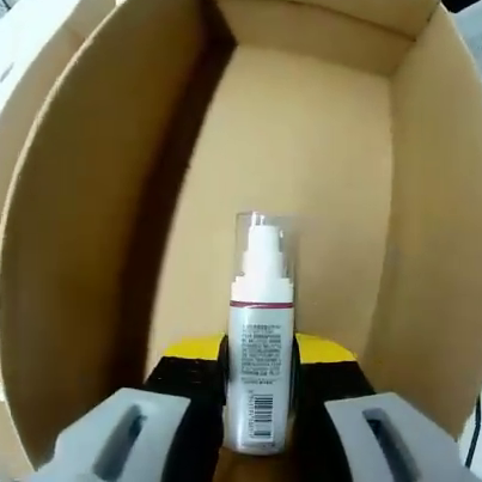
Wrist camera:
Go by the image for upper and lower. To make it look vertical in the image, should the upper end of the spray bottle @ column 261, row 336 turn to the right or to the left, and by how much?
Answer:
Turn it 1 degree left.
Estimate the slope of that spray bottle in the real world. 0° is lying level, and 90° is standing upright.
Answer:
11 degrees.
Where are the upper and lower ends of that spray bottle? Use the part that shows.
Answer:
column 262, row 213 and column 259, row 455
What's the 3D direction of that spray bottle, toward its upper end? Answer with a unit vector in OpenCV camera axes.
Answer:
(0.03, -0.96, 0.28)
